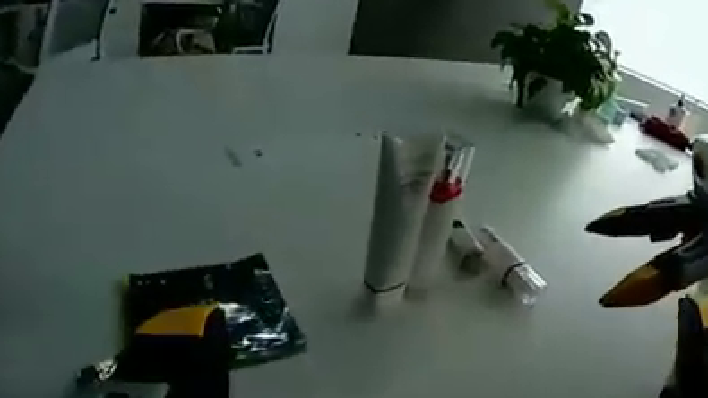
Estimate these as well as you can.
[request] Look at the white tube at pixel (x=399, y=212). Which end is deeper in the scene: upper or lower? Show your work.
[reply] Ends: upper (x=416, y=130); lower (x=383, y=294)
Axis, lower to upper (right, down, forward): x=0.12, y=-0.85, z=-0.51
Result: The lower end.
